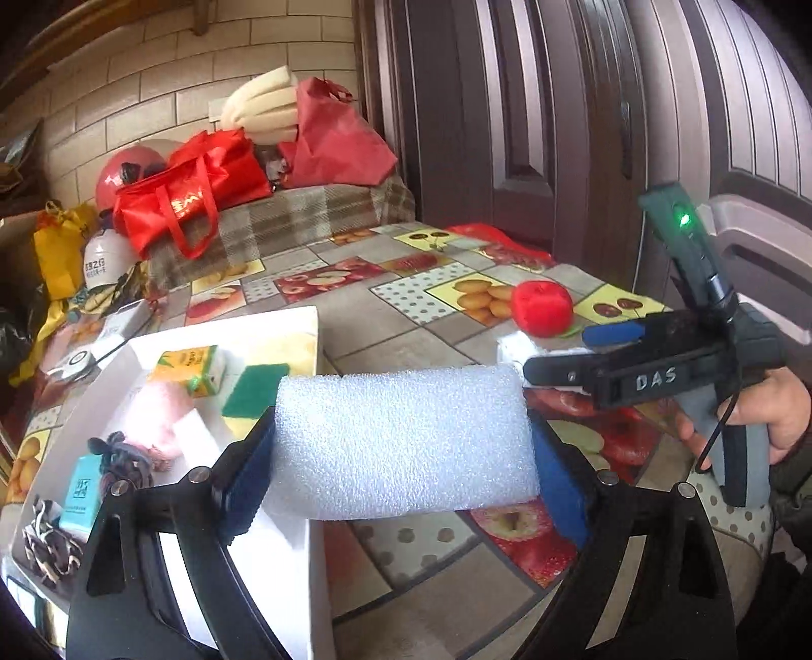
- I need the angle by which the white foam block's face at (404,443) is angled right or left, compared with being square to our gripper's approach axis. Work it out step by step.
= Normal (right, down, forward): x=0.00, y=-0.48, z=-0.88
Fingers: x=-0.02, y=-0.26, z=0.97
Result: 2 degrees left
